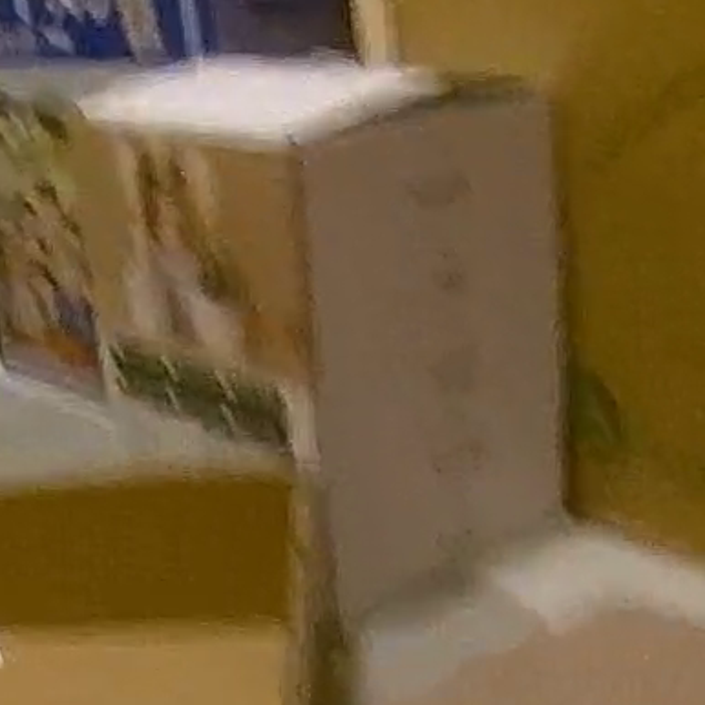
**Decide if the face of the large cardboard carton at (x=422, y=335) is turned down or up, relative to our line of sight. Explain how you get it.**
Normal (right, down, forward): (0.68, 0.19, -0.71)
Result: Down.

